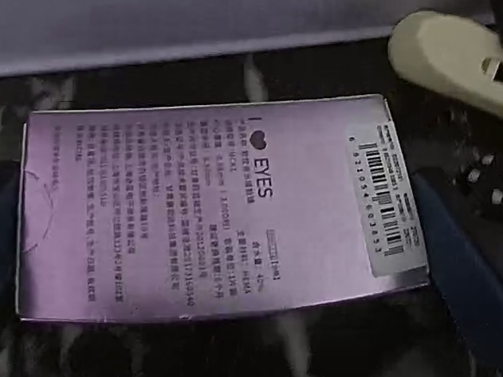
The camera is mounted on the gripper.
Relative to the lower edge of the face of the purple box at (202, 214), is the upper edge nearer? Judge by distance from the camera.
no
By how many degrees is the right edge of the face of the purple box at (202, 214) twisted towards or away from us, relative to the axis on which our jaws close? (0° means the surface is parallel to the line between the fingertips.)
4 degrees away
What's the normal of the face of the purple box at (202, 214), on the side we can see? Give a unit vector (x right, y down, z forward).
[0.16, -0.20, -0.97]
